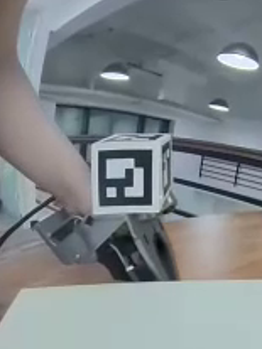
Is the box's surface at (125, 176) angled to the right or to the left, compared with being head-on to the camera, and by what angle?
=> 16 degrees to the left
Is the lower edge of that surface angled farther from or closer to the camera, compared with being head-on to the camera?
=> closer to the camera
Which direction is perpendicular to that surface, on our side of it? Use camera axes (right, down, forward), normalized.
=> (-0.25, -0.16, -0.95)
